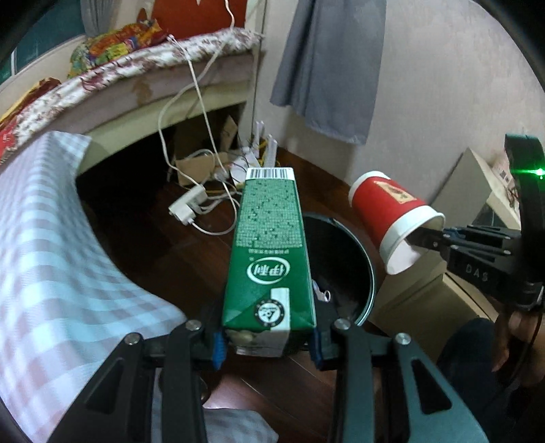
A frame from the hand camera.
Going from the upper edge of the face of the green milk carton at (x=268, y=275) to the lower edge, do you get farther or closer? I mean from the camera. Closer
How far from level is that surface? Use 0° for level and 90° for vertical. 9 degrees
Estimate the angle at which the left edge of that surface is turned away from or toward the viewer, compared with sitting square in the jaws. Away by 2 degrees
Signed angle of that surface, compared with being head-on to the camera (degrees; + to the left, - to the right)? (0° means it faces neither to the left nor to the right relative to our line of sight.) 0
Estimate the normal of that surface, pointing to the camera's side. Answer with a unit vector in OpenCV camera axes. (0.01, -0.72, -0.70)
